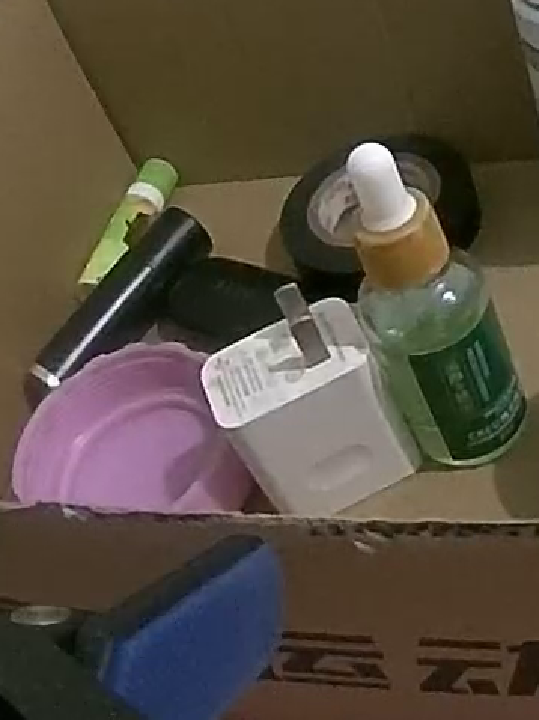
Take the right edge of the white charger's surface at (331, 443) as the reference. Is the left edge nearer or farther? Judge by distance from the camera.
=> Nearer
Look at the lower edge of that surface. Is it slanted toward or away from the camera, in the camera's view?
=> Away
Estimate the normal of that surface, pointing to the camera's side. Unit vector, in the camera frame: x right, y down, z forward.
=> [0.26, 0.61, -0.75]
